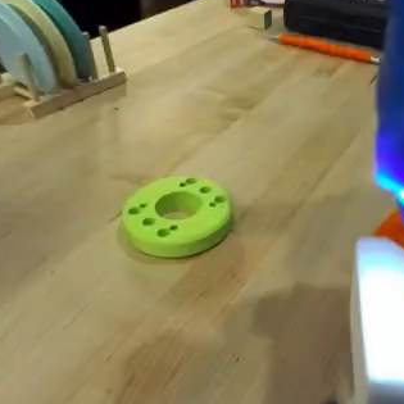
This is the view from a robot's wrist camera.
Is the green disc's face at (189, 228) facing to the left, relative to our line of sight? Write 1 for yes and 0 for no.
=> 1
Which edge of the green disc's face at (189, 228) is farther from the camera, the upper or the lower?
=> Upper
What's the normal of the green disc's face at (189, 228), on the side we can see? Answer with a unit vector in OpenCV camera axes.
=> (-0.08, -0.77, -0.63)
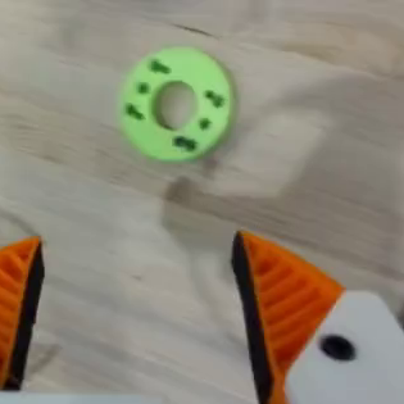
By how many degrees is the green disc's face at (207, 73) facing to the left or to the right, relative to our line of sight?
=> Left by 8 degrees
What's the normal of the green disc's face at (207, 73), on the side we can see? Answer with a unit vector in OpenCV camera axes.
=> (-0.14, 0.12, -0.98)
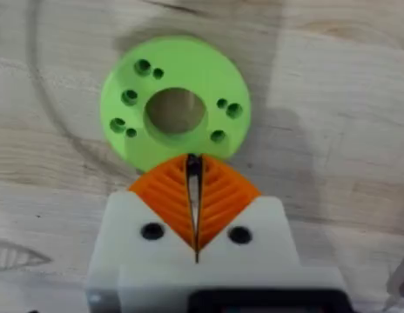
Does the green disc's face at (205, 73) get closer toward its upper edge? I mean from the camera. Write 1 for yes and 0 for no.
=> 1
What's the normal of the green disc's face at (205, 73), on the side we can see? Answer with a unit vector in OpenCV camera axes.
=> (0.05, 0.48, -0.87)
